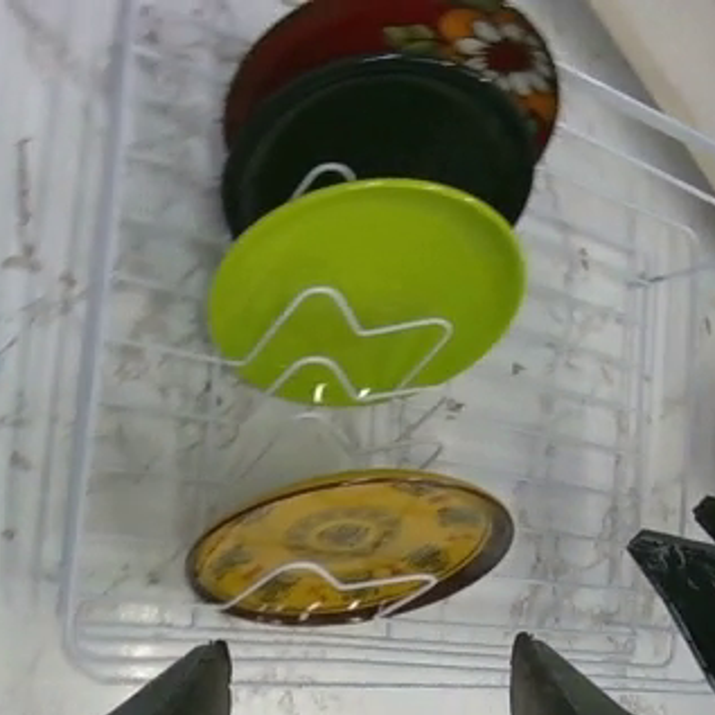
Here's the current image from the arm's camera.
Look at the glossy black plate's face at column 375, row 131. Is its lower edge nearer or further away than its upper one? Further away.
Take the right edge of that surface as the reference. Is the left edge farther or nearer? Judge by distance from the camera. Nearer.
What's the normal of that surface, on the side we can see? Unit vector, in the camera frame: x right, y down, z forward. x=0.20, y=0.79, z=-0.57
